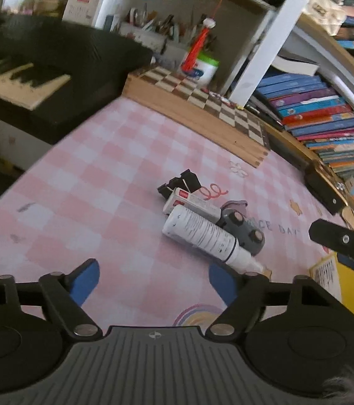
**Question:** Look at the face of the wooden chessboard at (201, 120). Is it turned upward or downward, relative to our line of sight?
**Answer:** Down.

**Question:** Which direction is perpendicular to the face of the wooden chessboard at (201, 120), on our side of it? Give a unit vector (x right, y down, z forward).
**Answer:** (-0.18, 0.58, -0.79)

